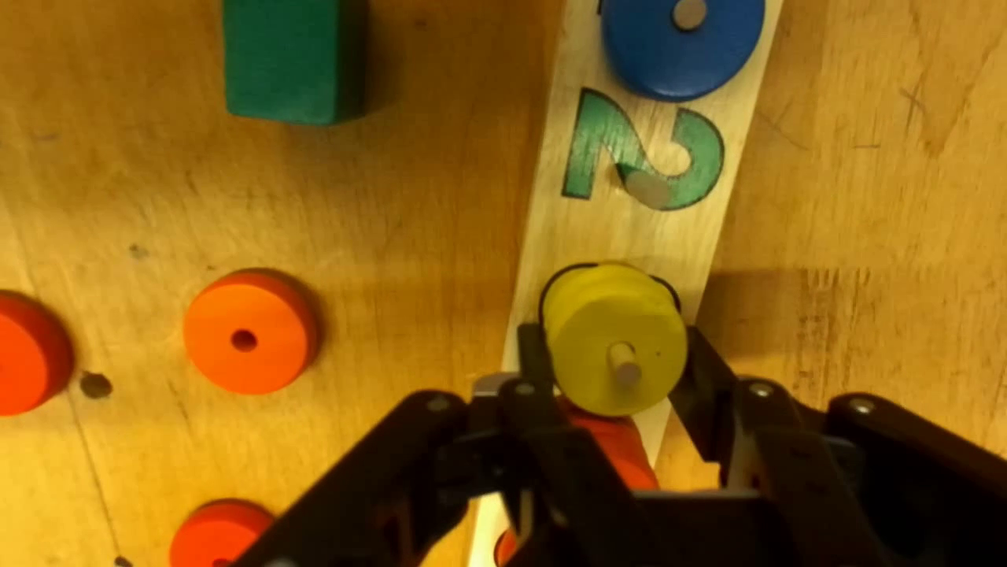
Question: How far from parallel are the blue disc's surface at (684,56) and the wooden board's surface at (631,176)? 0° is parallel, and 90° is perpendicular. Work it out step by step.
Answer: Normal (right, down, forward): (-0.01, 0.28, -0.96)
Other normal: (0.02, 0.32, -0.95)
Result: 3 deg

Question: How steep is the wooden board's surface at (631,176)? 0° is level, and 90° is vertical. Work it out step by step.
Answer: Normal (right, down, forward): (0.02, 0.32, -0.95)
Up: (0.03, 0.33, -0.95)
Result: 1 deg

